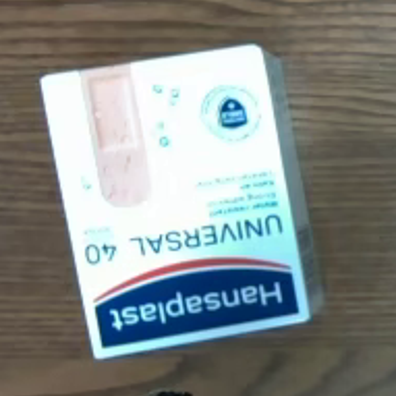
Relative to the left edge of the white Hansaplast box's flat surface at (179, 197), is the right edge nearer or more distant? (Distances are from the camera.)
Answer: Nearer
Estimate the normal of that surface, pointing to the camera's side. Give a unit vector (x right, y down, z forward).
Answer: (-0.32, 0.04, -0.95)
